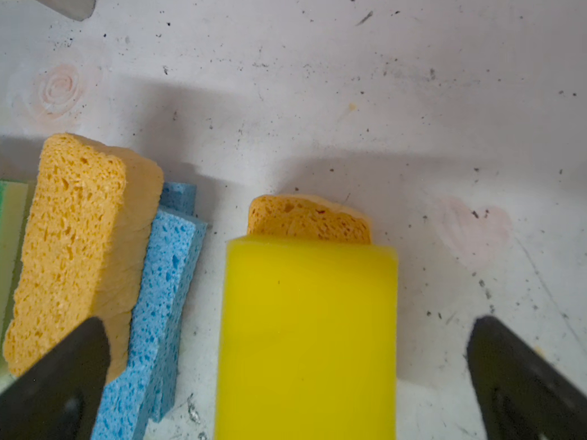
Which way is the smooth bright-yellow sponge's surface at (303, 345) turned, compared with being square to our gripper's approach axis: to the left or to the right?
To the left
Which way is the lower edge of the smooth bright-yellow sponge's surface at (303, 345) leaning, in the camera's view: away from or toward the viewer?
Away from the viewer
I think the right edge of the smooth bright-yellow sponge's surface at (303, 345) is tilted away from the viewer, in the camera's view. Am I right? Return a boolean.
False
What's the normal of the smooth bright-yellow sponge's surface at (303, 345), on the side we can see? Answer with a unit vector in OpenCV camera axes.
(-0.18, 0.08, -0.98)
